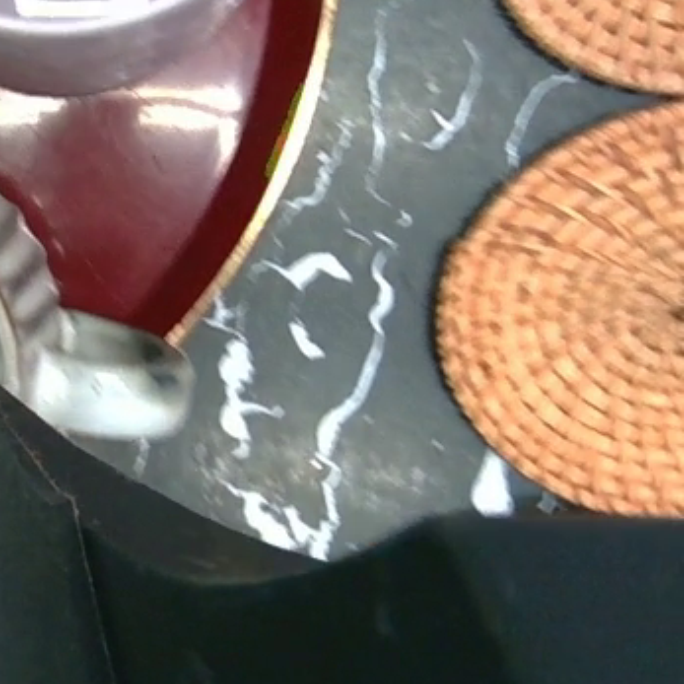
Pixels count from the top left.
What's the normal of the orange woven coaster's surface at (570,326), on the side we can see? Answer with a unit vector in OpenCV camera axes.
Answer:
x=0.25, y=0.22, z=-0.94
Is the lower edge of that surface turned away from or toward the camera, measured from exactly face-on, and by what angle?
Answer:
Away by 13 degrees.
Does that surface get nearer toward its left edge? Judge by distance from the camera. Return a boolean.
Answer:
True
